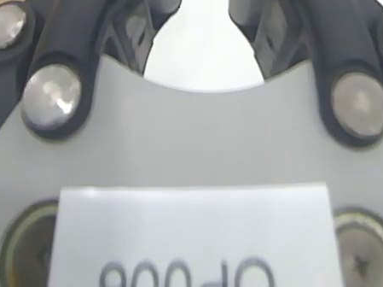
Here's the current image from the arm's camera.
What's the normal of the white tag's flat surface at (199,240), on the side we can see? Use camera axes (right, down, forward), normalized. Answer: [-0.02, -0.36, -0.93]
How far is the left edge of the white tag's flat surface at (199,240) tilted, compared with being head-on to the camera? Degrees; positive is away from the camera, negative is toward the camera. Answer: 1
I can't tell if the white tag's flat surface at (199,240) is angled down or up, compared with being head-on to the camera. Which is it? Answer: up
